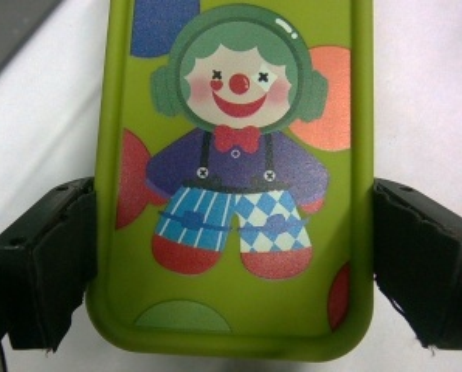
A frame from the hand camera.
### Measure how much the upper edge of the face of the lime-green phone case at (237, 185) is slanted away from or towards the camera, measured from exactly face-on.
6° away

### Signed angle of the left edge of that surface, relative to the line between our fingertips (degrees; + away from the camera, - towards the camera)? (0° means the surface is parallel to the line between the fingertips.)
5

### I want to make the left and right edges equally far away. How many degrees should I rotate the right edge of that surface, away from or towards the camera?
Turn it 2° towards the camera

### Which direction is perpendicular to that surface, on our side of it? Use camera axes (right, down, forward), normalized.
(0.02, -0.09, -1.00)

